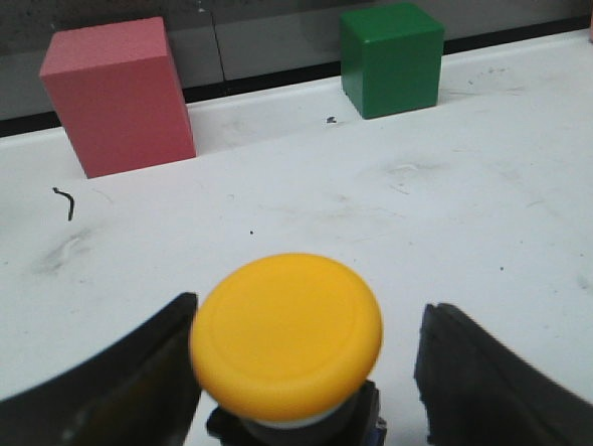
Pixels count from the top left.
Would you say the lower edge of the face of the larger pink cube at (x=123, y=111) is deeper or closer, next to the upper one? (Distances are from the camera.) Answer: deeper
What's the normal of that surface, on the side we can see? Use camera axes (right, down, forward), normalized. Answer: x=0.22, y=0.64, z=-0.74
